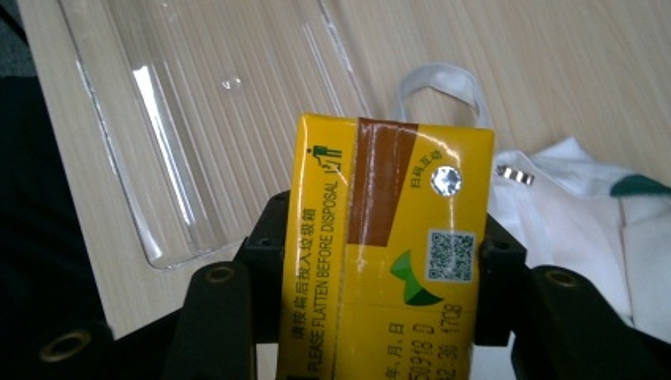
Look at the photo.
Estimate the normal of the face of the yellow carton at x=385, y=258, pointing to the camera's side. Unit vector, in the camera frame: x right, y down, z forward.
(-0.03, 0.00, -1.00)
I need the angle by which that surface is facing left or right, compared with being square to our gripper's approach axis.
left by 3 degrees
